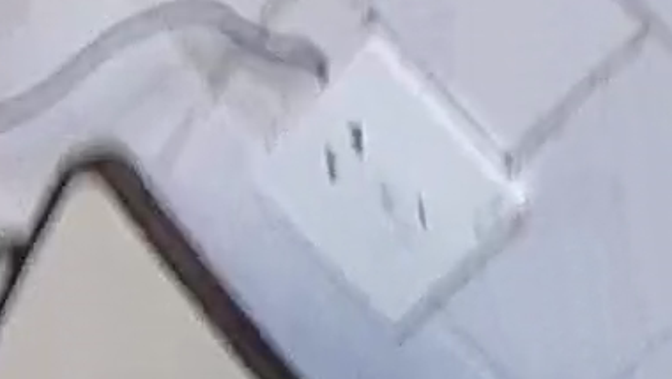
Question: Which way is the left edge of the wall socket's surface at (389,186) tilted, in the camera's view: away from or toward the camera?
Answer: away from the camera

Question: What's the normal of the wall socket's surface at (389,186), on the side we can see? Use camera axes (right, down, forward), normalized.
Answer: (-0.42, 0.47, -0.77)

